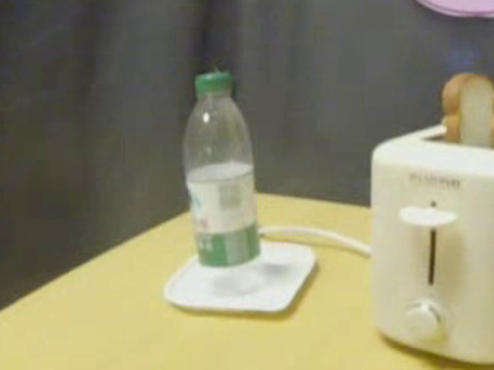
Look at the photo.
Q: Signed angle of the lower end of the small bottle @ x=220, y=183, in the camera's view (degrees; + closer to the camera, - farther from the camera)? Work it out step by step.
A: Ends: lower x=236, y=295; upper x=214, y=71
Axis, upper to lower (right, down, forward): [0.10, 0.99, 0.13]
Result: -7
